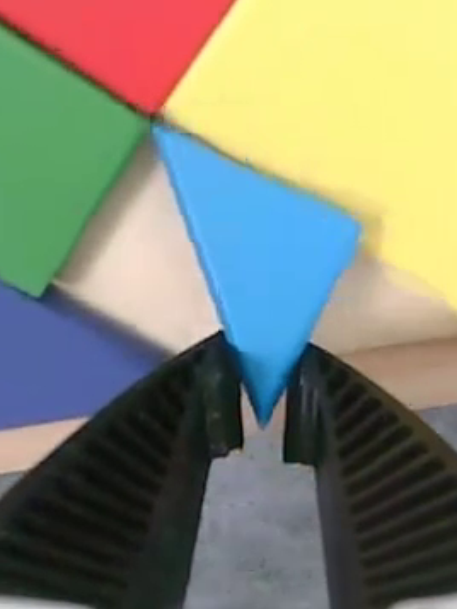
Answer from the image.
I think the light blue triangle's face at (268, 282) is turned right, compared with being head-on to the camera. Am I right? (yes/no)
yes
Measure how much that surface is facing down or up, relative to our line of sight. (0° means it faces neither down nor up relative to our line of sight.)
0°
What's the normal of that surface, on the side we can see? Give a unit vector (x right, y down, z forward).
x=0.12, y=0.03, z=-0.99
